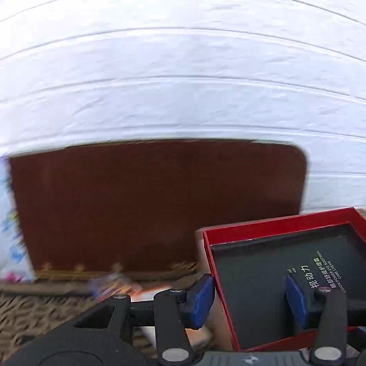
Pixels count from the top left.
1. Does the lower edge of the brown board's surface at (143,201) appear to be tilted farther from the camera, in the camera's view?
yes
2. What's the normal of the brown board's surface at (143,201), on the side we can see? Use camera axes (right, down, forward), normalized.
(0.00, 0.35, -0.94)
